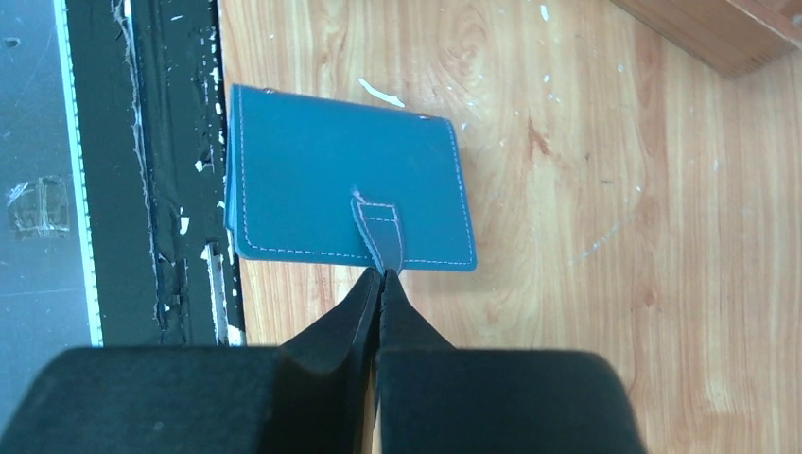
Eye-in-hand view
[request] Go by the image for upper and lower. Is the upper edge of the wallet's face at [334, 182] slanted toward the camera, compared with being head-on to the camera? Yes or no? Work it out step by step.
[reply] Normal (right, down, forward): (0.44, -0.43, -0.79)
Result: no
